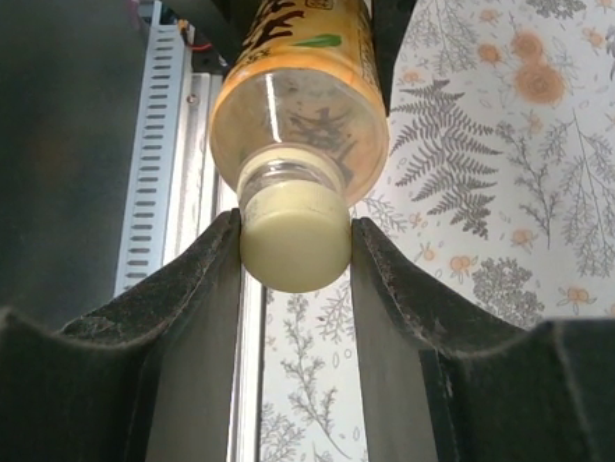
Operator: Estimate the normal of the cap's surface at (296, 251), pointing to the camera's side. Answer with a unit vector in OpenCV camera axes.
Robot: (0.04, 0.57, -0.82)
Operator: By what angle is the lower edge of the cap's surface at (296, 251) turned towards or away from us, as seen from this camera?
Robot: 37° away
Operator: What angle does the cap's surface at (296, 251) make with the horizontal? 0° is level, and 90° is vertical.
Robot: 49°
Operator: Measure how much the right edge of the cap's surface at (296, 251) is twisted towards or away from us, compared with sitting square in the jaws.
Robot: 2° away
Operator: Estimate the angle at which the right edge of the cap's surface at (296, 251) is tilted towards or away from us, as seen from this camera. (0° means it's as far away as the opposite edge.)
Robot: 2° away
